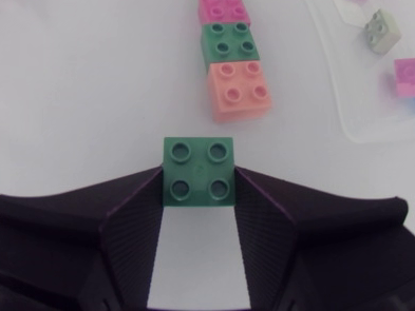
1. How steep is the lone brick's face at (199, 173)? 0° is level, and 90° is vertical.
4 deg
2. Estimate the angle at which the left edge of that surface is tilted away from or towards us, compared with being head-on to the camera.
towards by 1 deg
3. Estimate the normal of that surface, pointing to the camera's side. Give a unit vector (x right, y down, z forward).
(0.05, -0.20, -0.98)
